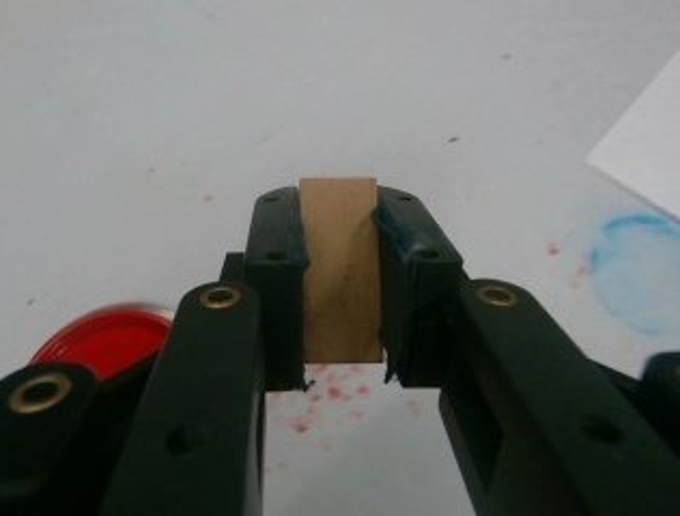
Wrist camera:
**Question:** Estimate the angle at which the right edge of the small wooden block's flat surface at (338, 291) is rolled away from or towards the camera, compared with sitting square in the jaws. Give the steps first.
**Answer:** Normal (right, down, forward): [0.10, -0.07, -0.99]
Line between the fingertips: [1.00, 0.00, 0.06]
Result: Away by 2°.

